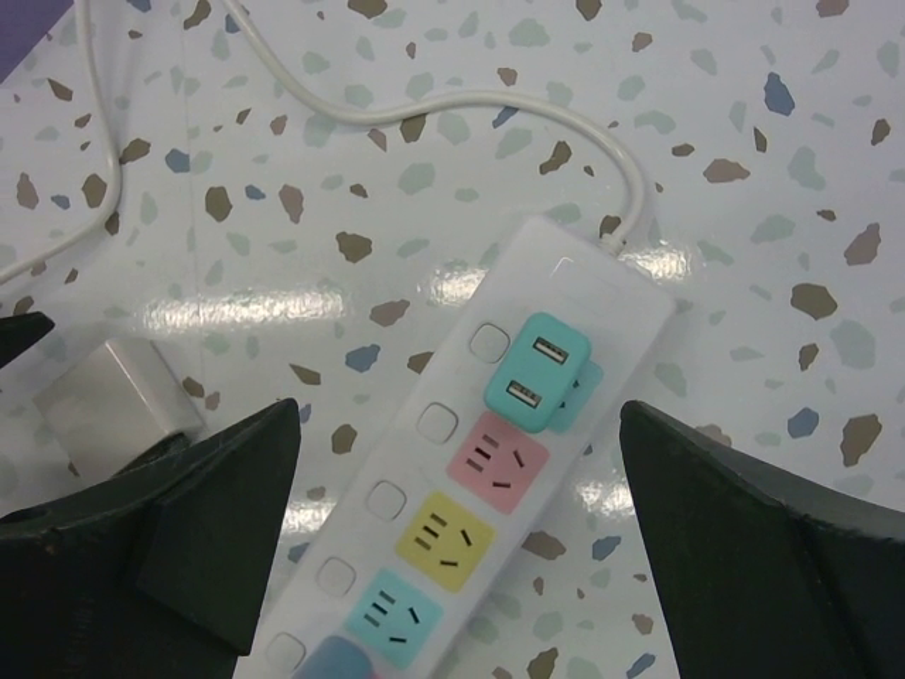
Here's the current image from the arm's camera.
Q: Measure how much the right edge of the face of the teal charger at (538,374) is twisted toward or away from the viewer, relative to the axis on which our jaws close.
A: 6 degrees toward
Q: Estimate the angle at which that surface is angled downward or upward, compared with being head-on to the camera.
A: 1 degree up
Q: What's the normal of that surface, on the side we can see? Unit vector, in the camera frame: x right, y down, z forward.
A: x=-0.13, y=-0.08, z=-0.99
